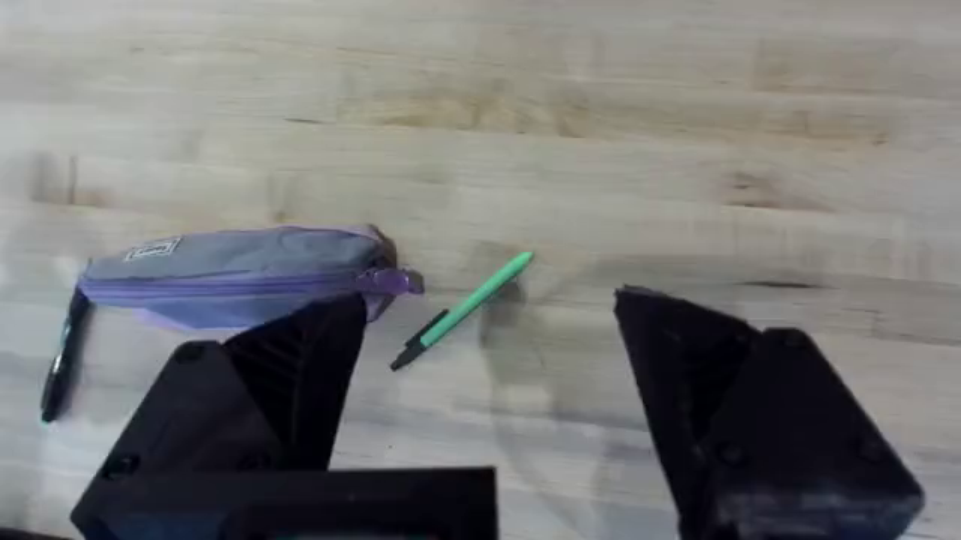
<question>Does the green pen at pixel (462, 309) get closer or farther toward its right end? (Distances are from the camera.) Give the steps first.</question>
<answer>Ends: right (532, 253); left (390, 367)
Axis, left to right (right, down, forward): [0.77, -0.63, -0.10]
Result: Closer</answer>
